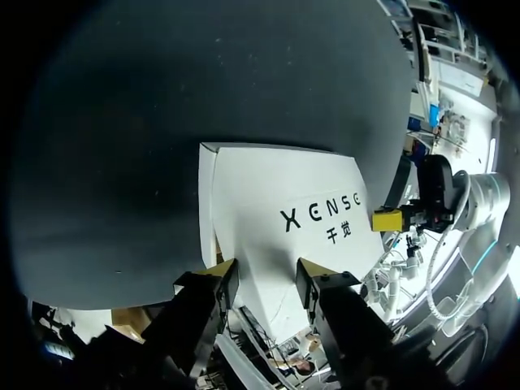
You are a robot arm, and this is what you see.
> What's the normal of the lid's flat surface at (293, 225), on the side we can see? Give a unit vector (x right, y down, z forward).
x=0.50, y=-0.25, z=-0.83
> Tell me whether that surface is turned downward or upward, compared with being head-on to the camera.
up
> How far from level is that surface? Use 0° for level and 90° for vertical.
39°
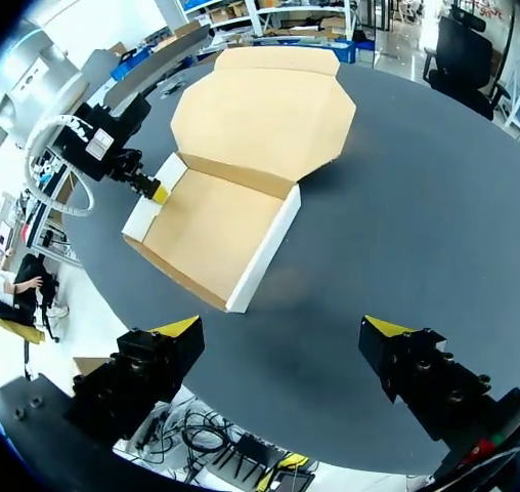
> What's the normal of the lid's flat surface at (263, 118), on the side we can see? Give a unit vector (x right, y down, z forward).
x=-0.48, y=0.09, z=-0.88
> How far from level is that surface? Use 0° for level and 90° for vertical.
28°
